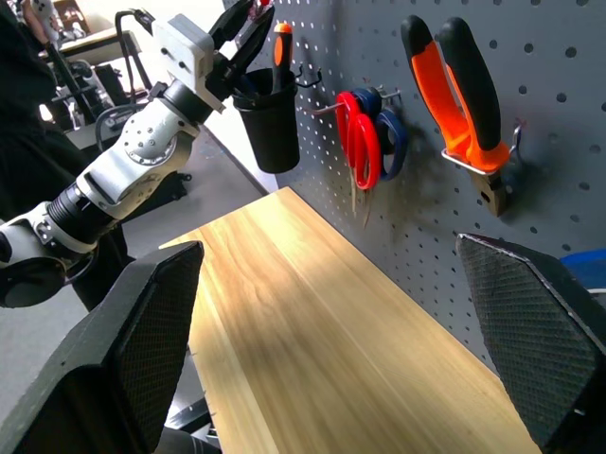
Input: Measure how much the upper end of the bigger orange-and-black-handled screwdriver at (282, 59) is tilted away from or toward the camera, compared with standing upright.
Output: Away from the camera by 9 degrees
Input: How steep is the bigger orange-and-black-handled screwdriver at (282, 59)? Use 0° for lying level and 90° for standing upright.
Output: 68 degrees
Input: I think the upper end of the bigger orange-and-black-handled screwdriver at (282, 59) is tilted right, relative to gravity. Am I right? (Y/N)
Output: Y
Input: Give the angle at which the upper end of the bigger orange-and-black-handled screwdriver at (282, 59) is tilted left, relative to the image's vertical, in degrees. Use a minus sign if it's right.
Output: -4
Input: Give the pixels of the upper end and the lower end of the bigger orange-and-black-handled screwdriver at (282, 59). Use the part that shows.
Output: (284, 23) and (280, 93)
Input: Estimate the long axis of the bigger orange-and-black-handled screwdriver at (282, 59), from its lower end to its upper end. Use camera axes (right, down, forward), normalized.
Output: [0.09, -0.89, -0.45]
